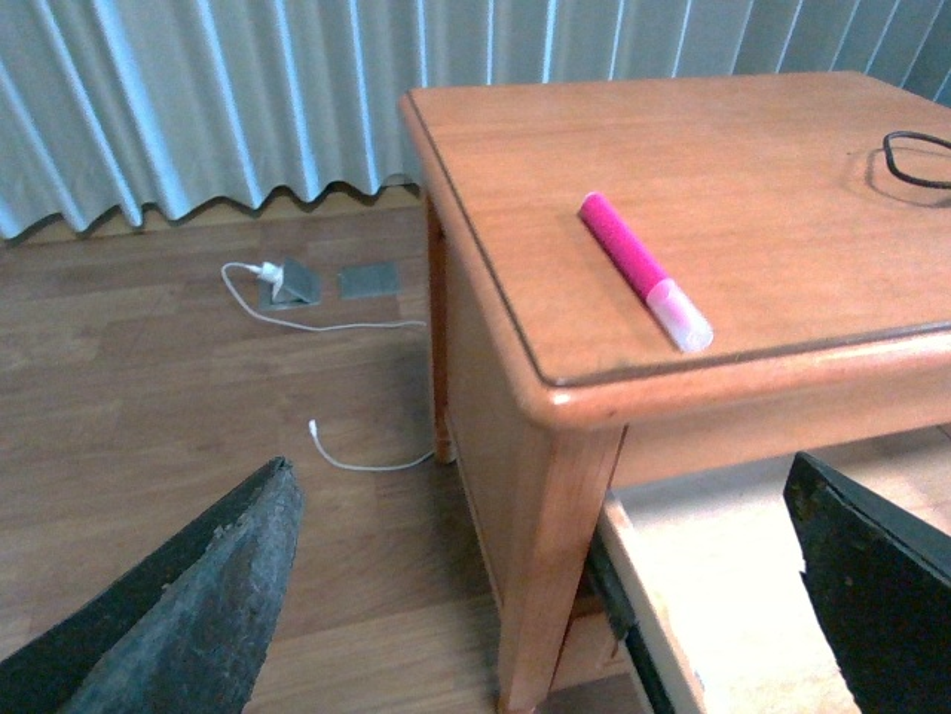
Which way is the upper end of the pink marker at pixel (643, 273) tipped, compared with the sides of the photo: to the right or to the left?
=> Left.
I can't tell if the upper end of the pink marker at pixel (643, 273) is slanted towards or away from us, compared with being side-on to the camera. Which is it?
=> Away.
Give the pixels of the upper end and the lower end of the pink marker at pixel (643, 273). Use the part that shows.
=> (583, 198) and (703, 349)
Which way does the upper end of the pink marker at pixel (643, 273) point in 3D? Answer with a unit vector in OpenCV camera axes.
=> x=-0.22, y=-0.64, z=0.74
